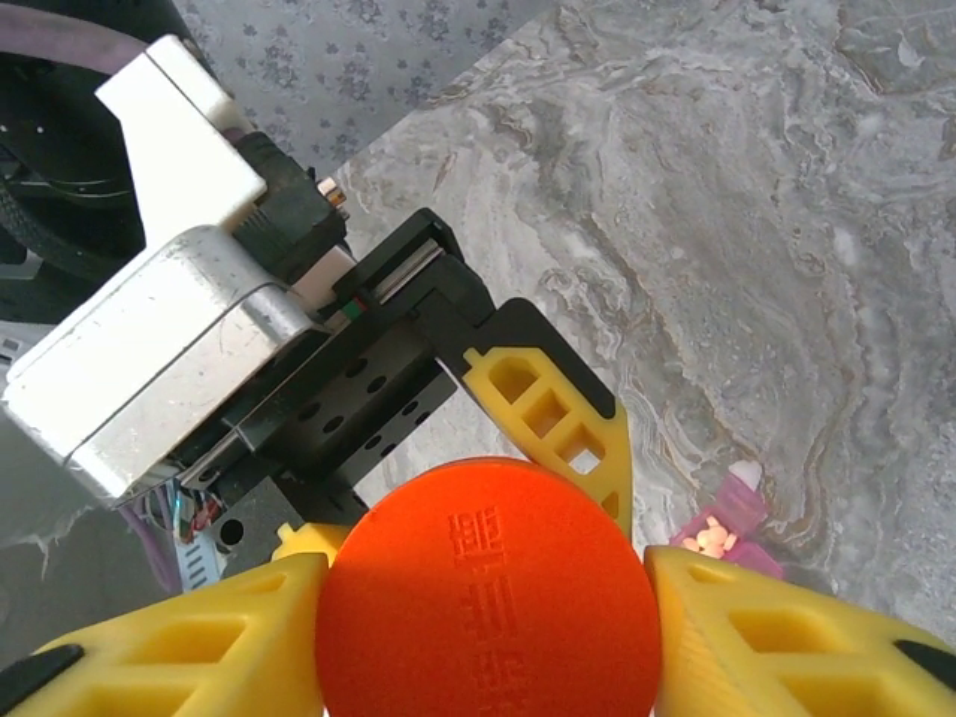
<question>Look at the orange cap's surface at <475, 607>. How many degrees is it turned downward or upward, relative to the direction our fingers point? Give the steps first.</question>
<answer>Normal (right, down, forward): (-0.04, -0.21, -0.98)
Fingers: (0.00, -0.42, 0.91)
Result: 38° up</answer>
